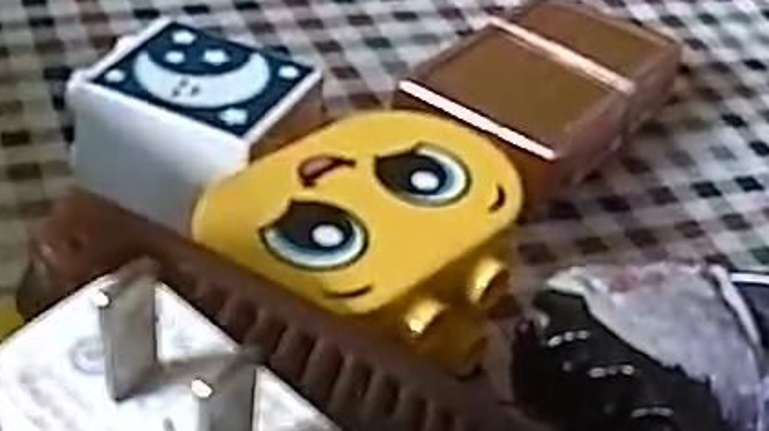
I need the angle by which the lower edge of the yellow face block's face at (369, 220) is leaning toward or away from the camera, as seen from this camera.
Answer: toward by 51 degrees
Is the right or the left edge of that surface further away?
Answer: right
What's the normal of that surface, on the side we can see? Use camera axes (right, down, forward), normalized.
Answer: (0.16, -0.77, -0.62)
